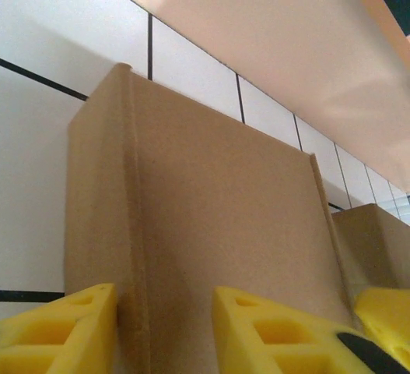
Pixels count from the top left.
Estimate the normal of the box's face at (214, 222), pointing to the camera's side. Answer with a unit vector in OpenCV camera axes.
x=0.70, y=-0.32, z=-0.64
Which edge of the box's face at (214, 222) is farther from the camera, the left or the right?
right
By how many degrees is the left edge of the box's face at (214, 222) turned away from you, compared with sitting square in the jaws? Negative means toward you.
-37
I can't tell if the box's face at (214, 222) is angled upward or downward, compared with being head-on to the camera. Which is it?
up
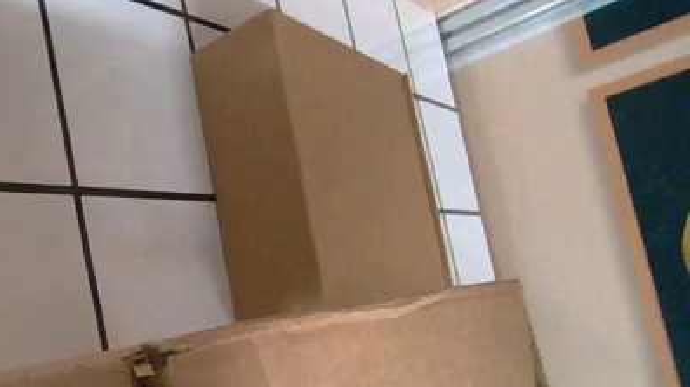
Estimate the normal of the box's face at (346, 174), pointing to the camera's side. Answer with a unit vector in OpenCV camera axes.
x=0.85, y=-0.28, z=-0.44
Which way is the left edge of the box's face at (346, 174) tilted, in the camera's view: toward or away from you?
toward
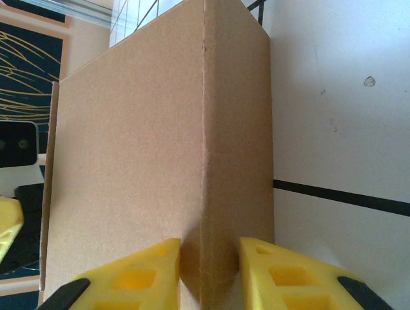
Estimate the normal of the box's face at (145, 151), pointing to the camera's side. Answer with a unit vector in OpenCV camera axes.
x=-0.66, y=-0.10, z=-0.74
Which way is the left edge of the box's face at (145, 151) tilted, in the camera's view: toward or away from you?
away
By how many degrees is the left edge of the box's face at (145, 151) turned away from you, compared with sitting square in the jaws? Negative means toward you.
40
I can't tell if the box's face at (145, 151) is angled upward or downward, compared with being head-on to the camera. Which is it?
up
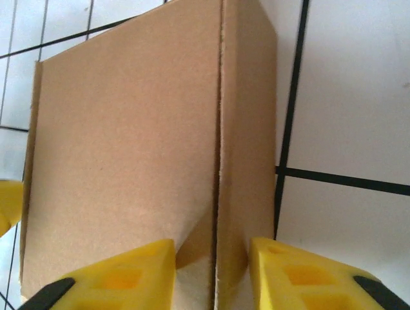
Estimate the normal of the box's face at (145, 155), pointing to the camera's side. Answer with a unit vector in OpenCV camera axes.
x=-0.57, y=-0.09, z=-0.81
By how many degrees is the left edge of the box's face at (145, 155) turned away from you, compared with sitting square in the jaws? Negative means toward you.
34
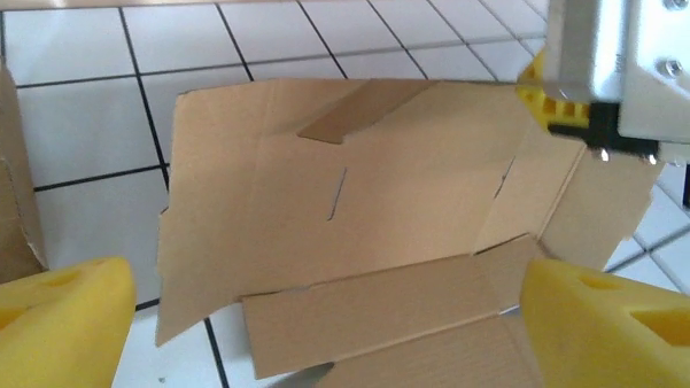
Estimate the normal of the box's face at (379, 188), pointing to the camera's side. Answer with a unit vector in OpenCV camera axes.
x=0.42, y=0.67, z=-0.62
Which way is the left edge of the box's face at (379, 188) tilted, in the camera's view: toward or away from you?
toward
